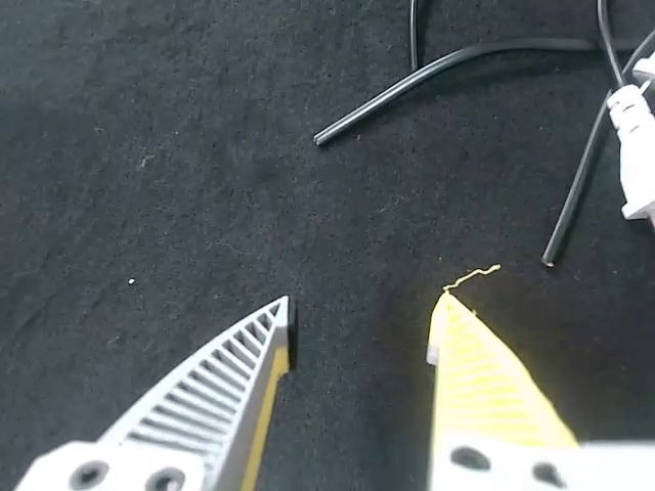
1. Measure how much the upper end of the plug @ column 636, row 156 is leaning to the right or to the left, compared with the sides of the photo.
5° left.
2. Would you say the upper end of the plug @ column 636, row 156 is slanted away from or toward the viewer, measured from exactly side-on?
Away.
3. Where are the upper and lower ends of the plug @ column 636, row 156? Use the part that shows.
column 630, row 85 and column 642, row 226
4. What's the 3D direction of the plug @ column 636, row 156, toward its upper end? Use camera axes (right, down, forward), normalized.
(0.05, -0.98, 0.18)
